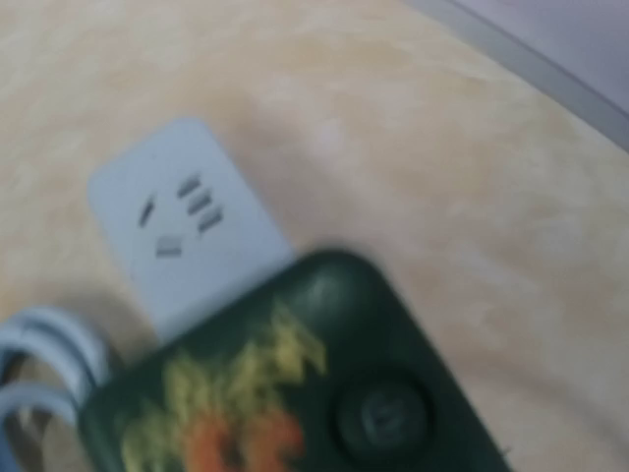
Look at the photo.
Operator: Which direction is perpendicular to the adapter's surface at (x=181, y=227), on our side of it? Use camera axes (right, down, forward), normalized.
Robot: x=0.01, y=-0.32, z=-0.95
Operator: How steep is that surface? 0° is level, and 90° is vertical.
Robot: 3 degrees
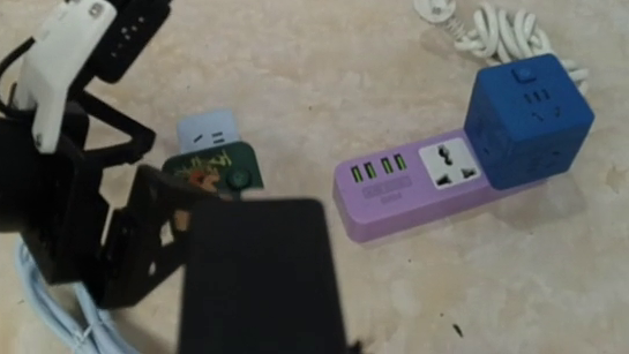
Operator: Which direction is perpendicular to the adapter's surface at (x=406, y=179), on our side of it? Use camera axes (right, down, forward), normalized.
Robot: x=-0.02, y=-0.51, z=-0.86
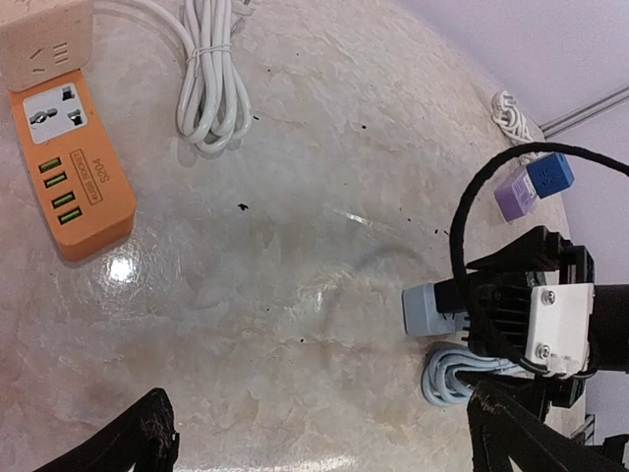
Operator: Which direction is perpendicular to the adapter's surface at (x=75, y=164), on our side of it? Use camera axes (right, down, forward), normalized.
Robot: x=0.52, y=-0.27, z=-0.81
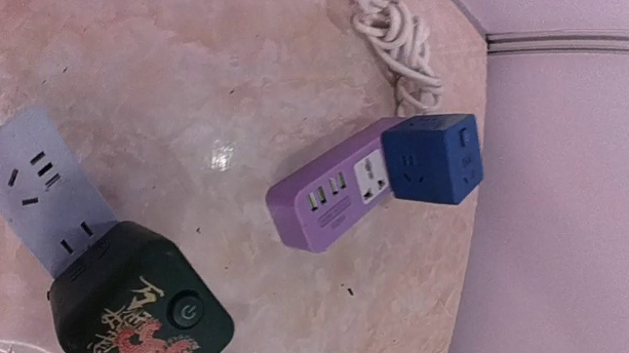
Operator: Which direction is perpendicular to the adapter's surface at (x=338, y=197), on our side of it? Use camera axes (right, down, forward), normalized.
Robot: x=0.68, y=0.02, z=-0.73
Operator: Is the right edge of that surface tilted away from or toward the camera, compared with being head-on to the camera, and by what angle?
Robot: away by 46 degrees
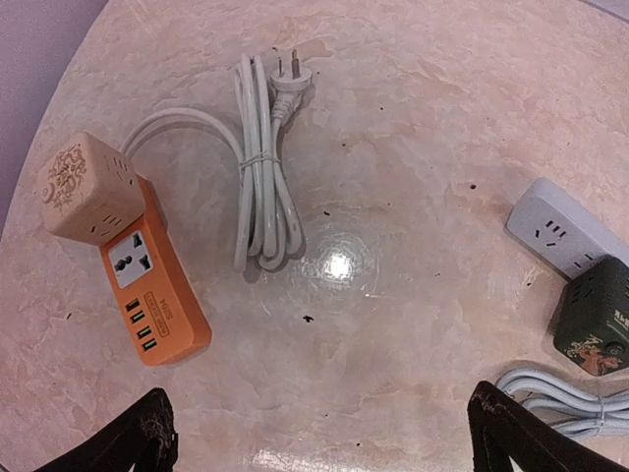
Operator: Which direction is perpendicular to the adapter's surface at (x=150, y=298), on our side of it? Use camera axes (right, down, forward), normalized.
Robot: x=-0.11, y=-0.23, z=-0.97
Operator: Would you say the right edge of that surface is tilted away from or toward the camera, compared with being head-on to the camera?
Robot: toward
